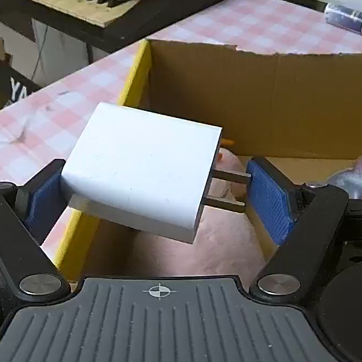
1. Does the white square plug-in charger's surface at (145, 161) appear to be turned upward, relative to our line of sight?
yep
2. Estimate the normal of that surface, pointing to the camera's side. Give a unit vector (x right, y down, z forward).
x=0.00, y=-0.50, z=-0.87
